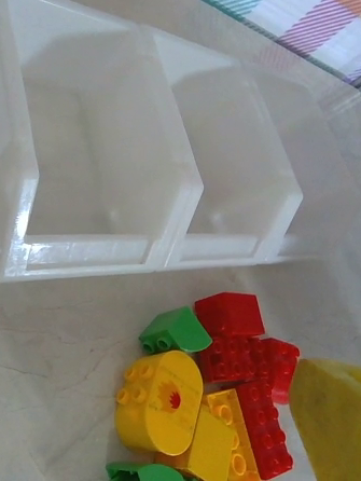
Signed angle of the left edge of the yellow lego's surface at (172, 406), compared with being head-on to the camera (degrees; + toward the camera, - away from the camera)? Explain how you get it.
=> Normal (right, down, forward): x=0.66, y=-0.38, z=-0.65
Result: 41
